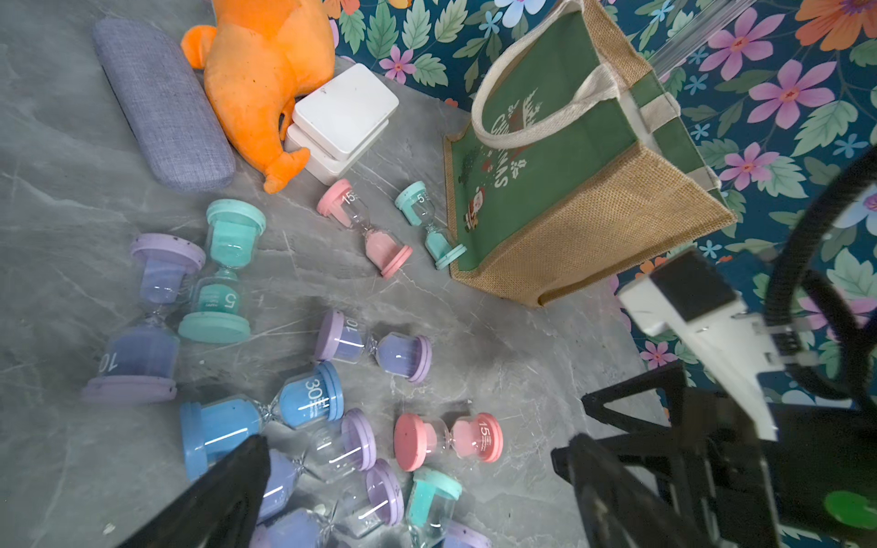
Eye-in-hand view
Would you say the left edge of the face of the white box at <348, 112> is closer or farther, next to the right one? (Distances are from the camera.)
closer
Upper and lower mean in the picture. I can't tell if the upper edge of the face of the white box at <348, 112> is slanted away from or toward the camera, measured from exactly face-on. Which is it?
away
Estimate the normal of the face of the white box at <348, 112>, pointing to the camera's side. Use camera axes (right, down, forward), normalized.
x=0.59, y=-0.36, z=-0.73
